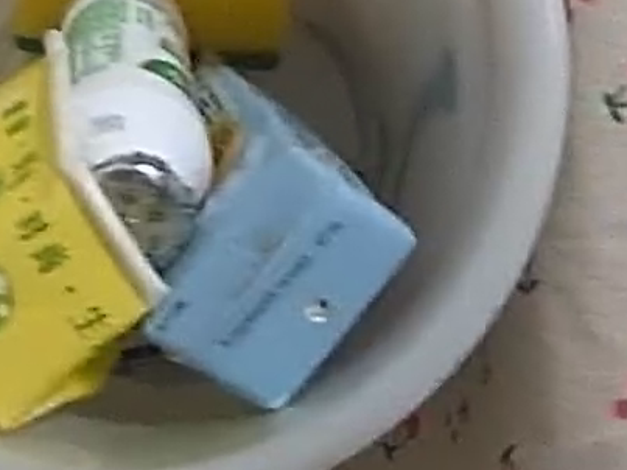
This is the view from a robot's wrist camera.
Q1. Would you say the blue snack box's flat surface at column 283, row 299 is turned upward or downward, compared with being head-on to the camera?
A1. down

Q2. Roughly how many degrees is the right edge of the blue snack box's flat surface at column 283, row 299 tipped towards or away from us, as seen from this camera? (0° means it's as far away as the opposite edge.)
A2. 7 degrees away

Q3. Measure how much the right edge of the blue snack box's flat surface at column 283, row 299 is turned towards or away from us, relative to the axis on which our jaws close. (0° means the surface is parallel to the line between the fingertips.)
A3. 8 degrees away

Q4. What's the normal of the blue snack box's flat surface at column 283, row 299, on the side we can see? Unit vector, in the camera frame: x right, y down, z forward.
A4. x=0.14, y=0.28, z=-0.95

